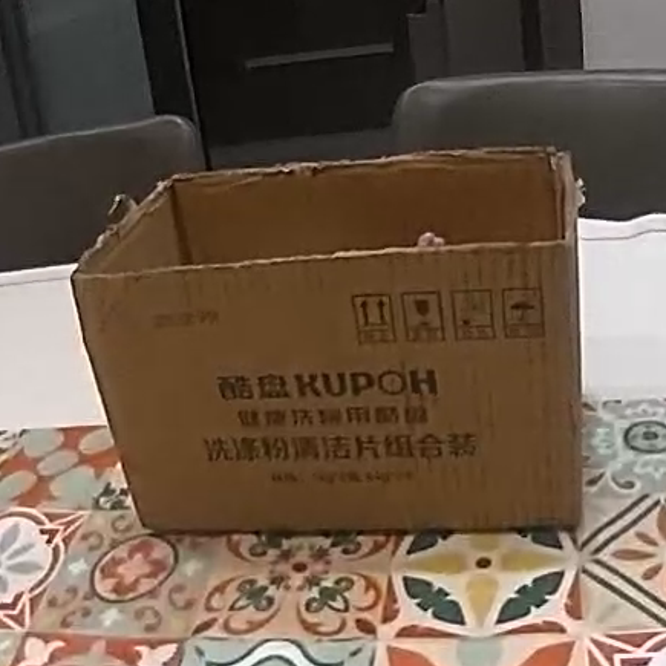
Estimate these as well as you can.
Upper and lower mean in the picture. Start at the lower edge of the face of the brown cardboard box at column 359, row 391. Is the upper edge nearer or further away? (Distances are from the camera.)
nearer

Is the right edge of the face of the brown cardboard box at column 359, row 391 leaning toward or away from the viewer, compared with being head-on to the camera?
toward

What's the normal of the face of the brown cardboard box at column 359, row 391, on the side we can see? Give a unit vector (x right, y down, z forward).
(-0.20, 0.47, -0.86)

